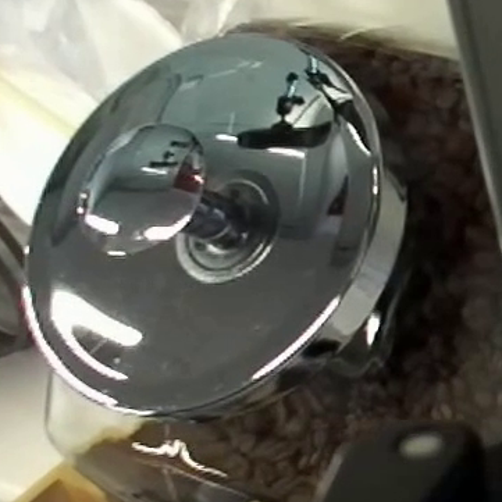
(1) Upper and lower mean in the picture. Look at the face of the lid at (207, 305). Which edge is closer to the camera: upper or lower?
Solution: The lower edge
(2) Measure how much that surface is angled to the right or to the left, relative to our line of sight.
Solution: To the left by 37°
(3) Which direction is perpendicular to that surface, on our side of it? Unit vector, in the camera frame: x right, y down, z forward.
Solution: (-0.56, -0.26, -0.79)
